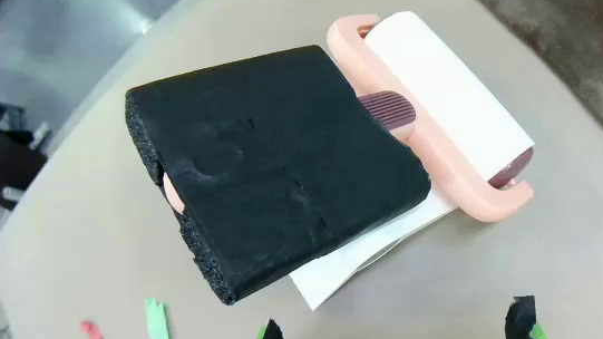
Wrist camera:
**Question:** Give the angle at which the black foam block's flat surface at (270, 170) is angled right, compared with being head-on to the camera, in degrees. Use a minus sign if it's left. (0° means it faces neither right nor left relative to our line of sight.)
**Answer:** 12

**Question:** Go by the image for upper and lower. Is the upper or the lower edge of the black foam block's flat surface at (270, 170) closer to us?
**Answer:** Lower

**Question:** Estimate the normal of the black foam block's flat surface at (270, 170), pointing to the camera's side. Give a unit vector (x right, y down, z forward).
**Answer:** [0.24, -0.51, -0.82]

